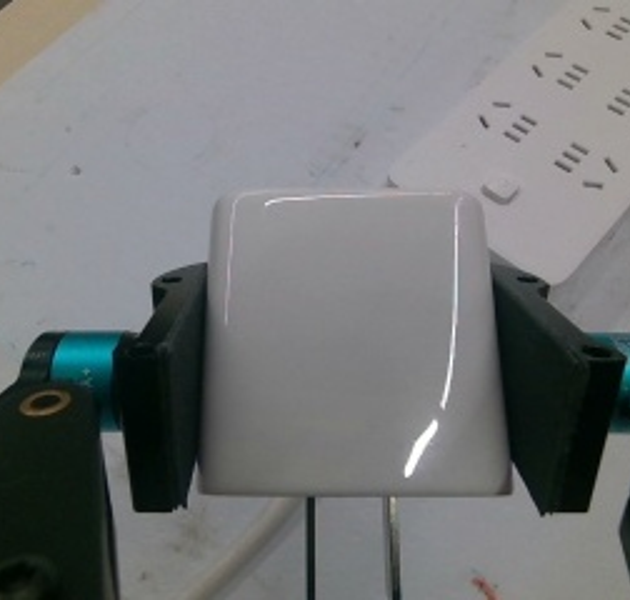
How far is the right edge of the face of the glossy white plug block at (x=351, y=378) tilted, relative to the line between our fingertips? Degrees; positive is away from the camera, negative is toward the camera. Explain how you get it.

Normal (right, down, forward): [-0.02, -0.20, -0.98]
Line between the fingertips: [1.00, 0.00, 0.04]
Result: -3

